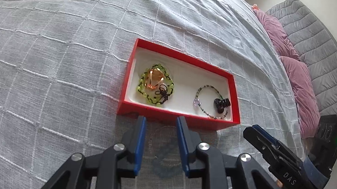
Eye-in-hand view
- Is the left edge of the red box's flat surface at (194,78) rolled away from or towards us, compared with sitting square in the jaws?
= Towards.
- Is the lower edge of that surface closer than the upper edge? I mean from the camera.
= Yes.
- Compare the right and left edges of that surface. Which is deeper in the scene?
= Right.
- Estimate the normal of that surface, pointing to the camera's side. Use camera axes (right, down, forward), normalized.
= (0.42, -0.29, -0.86)
